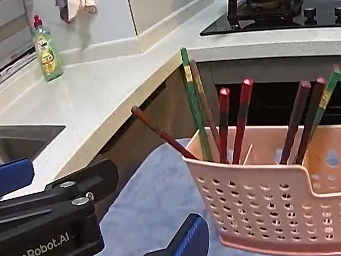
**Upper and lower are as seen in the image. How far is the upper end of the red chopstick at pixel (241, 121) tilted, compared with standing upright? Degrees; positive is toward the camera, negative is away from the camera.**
14

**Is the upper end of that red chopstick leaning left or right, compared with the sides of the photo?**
Right

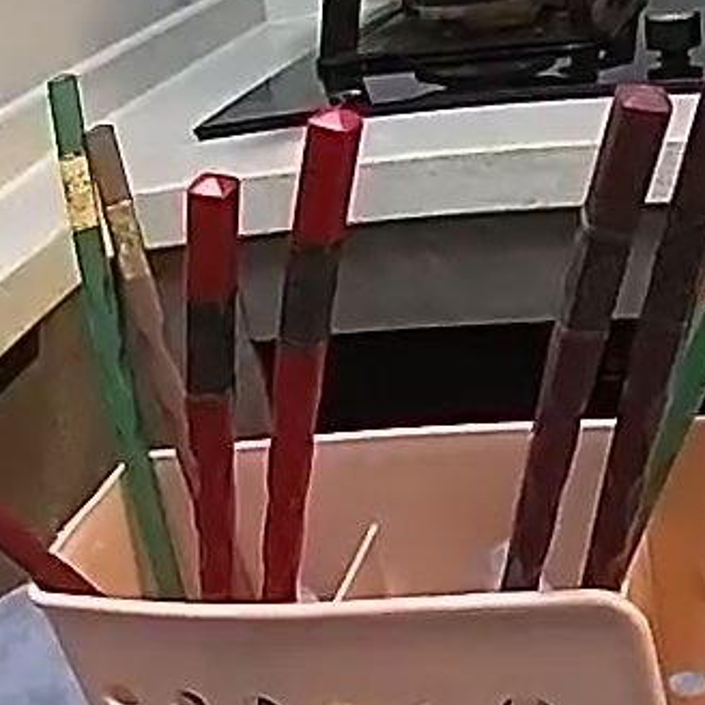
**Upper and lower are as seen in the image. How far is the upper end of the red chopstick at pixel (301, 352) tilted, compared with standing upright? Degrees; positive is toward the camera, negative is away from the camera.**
15

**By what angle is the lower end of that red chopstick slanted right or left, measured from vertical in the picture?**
Left by 7 degrees

